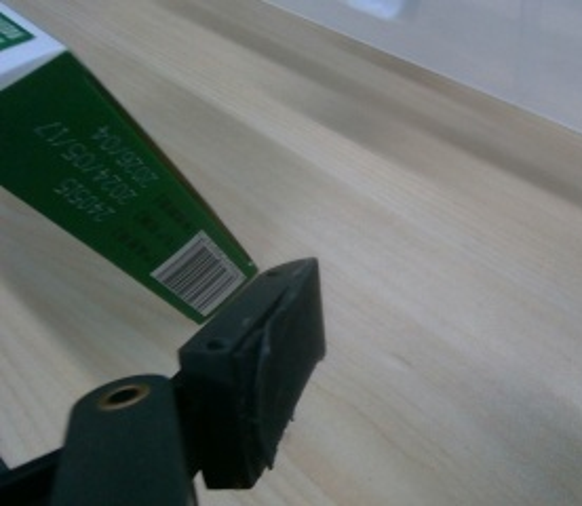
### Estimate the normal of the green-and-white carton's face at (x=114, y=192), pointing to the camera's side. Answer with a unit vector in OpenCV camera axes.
(0.61, 0.51, -0.61)

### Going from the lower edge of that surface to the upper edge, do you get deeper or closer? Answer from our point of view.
closer

